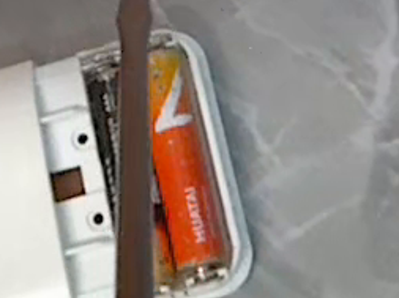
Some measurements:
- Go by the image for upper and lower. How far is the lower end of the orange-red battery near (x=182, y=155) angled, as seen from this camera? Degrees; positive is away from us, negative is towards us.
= -17
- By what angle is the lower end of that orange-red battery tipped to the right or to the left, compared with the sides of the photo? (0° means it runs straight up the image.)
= right by 9°
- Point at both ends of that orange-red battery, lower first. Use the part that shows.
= (x=200, y=267) and (x=164, y=47)
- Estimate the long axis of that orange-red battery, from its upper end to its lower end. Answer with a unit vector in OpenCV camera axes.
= [0.17, 0.94, -0.30]
